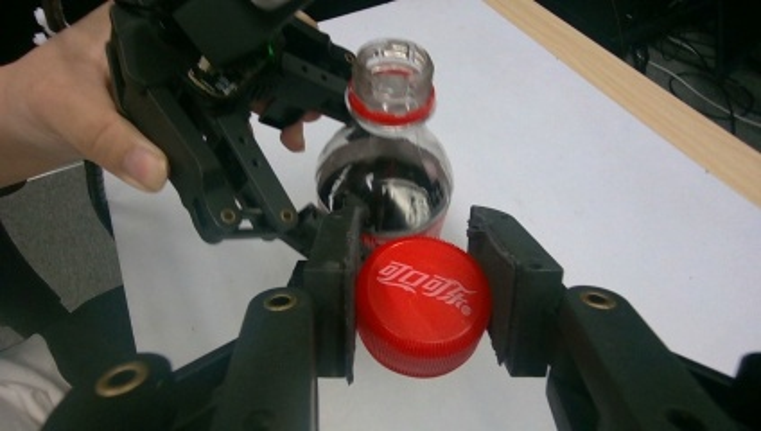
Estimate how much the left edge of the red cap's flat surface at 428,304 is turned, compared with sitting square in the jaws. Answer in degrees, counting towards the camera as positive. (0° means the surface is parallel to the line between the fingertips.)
3
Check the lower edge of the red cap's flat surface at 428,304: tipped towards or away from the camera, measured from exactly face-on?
Towards the camera.
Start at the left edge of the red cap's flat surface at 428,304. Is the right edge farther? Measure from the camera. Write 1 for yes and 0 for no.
1
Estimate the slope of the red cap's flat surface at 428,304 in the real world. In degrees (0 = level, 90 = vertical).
4 degrees.
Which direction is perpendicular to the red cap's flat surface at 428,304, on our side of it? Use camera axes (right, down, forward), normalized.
[0.07, -0.61, -0.79]
